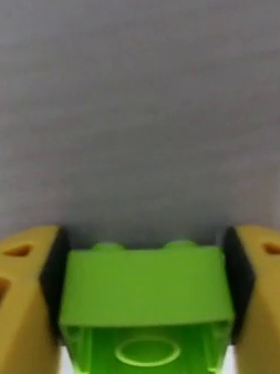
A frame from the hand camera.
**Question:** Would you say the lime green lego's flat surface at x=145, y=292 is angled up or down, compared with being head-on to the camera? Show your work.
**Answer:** Normal (right, down, forward): x=-0.02, y=-0.69, z=-0.72
Result: Up.

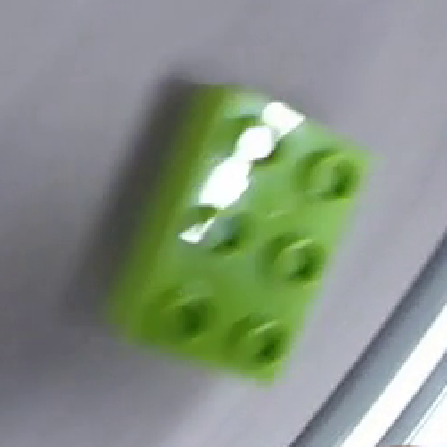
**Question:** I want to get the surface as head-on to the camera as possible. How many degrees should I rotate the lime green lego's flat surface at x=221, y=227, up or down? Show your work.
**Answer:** Normal (right, down, forward): x=0.36, y=0.14, z=-0.92
Result: Turn it 9° up.

